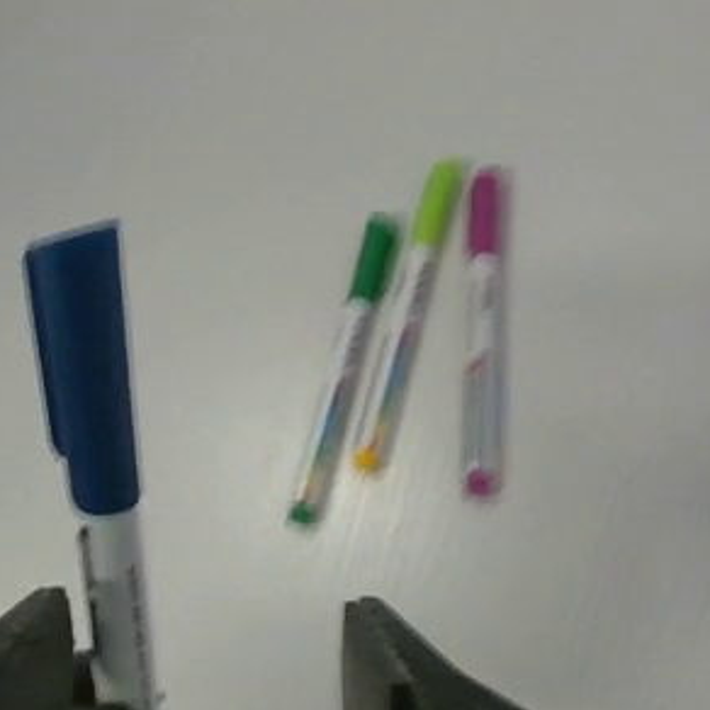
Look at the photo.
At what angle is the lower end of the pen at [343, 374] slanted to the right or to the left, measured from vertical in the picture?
15° left

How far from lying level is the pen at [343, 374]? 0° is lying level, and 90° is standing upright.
2°

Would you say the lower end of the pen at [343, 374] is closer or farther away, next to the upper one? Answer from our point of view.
closer

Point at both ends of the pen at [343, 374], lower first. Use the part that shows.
[302, 525] and [386, 216]

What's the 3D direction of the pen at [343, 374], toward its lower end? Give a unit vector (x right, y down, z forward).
x=-0.24, y=0.91, z=-0.33

